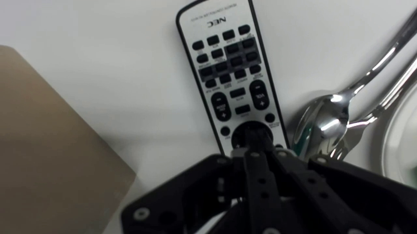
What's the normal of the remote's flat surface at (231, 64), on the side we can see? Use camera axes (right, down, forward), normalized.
[-0.03, 0.26, -0.97]
